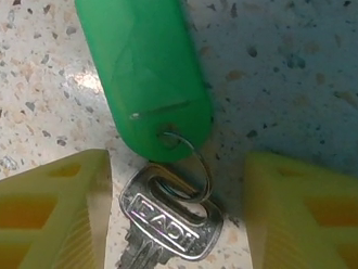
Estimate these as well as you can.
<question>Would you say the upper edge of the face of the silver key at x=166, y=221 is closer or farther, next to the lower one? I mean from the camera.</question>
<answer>closer</answer>
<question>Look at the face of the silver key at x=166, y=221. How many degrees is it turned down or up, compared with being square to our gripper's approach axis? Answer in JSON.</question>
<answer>{"direction": "up", "degrees": 15}</answer>
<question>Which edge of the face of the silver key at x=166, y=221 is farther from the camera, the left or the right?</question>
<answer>the left edge</answer>
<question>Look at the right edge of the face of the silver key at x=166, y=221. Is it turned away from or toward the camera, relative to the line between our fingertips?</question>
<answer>toward</answer>
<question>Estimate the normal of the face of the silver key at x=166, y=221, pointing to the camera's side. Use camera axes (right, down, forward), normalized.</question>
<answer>(-0.35, 0.42, -0.84)</answer>
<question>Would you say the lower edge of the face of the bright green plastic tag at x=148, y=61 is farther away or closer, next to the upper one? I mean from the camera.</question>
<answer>farther away</answer>
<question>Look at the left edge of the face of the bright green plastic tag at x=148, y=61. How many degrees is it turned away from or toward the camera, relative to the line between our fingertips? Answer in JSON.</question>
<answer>{"direction": "away", "degrees": 6}</answer>
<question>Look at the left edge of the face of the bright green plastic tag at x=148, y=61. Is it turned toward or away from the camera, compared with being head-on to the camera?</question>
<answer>away</answer>
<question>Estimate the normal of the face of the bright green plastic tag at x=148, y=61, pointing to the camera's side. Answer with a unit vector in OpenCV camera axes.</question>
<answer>(-0.09, 0.36, -0.93)</answer>
